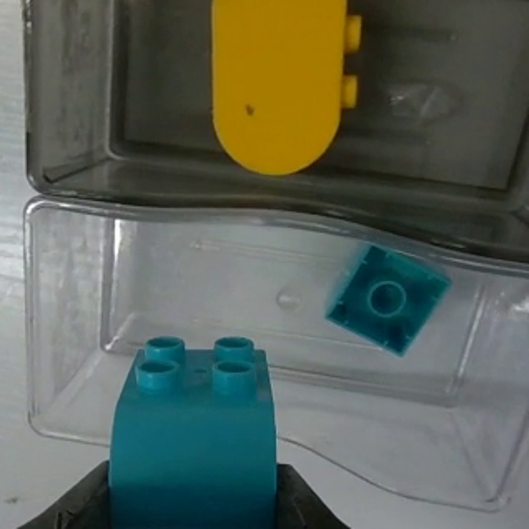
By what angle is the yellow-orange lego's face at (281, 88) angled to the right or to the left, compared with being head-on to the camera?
2 deg to the left

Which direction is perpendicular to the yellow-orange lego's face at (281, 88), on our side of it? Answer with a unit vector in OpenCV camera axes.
x=-0.06, y=0.25, z=-0.97

